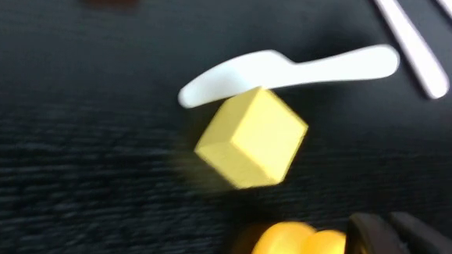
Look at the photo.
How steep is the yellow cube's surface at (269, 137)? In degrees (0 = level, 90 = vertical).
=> 2 deg
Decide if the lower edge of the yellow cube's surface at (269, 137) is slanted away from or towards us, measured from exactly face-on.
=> Towards us
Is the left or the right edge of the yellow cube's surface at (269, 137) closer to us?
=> The left edge
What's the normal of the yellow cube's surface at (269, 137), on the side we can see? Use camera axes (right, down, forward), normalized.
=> x=0.54, y=-0.20, z=-0.82
